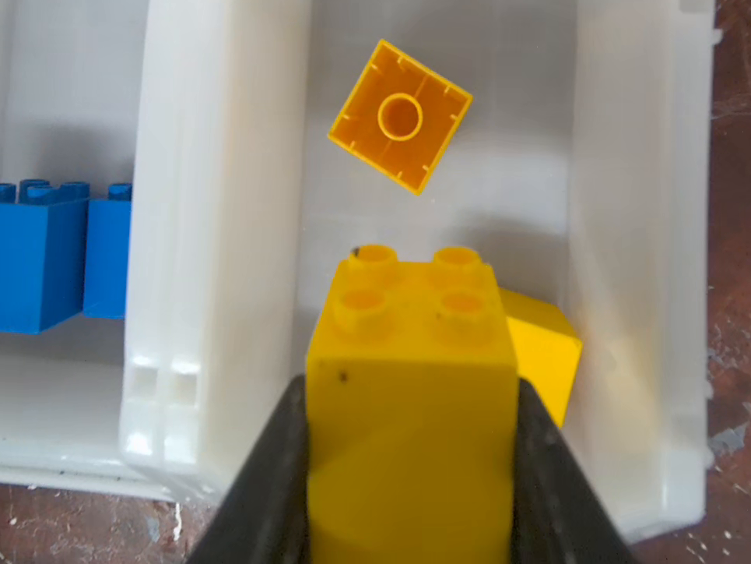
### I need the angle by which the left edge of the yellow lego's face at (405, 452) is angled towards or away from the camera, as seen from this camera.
Away from the camera by 1 degree.

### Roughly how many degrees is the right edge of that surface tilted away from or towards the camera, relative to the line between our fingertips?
Towards the camera by 2 degrees.

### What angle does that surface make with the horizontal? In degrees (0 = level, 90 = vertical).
9 degrees.

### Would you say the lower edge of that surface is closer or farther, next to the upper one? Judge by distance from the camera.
Farther.

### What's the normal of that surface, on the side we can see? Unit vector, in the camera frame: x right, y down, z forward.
x=-0.07, y=0.40, z=-0.92

